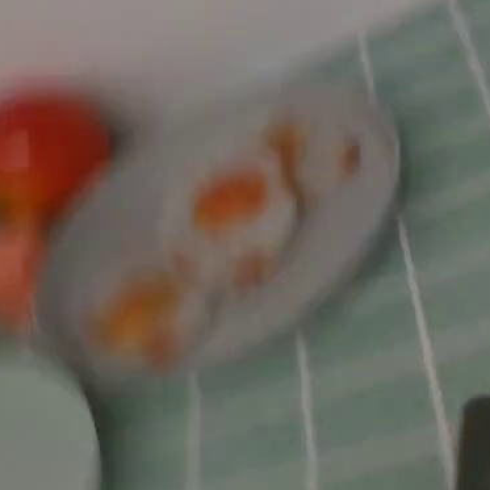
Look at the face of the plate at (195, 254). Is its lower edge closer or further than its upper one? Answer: Closer.
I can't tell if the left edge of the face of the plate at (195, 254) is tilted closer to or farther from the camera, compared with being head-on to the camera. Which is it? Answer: Farther.
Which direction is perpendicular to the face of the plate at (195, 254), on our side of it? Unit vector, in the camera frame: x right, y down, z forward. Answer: x=-0.41, y=-0.68, z=-0.61
